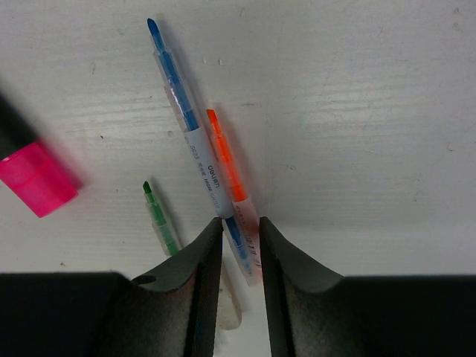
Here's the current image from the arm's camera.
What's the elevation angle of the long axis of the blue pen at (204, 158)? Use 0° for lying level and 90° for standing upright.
2 degrees.

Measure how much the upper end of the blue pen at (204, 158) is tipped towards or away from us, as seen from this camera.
Towards by 23 degrees.

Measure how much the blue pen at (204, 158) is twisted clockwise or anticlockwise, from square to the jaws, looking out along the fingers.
Anticlockwise by 18 degrees.

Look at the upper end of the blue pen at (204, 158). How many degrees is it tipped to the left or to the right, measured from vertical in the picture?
Left by 22 degrees.

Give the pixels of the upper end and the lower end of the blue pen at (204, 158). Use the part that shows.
(149, 18) and (253, 283)

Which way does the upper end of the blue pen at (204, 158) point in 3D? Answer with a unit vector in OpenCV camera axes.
x=-0.30, y=-0.86, z=-0.41

